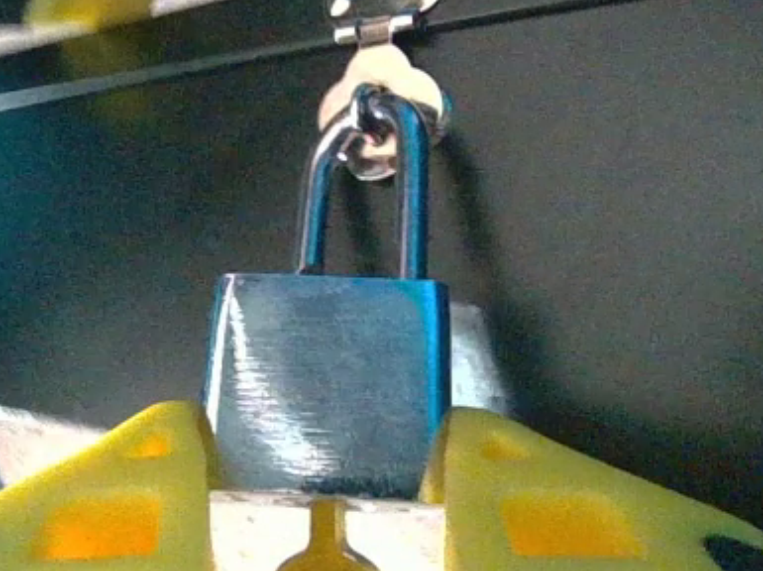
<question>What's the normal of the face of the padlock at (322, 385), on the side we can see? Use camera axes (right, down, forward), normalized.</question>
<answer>(-0.04, -0.16, -0.99)</answer>
